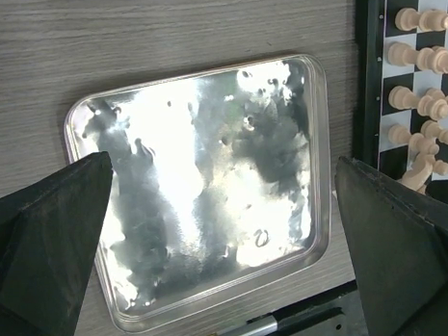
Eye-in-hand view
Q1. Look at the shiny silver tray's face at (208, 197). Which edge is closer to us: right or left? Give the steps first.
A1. Normal (right, down, forward): x=0.38, y=0.38, z=-0.85
Result: left

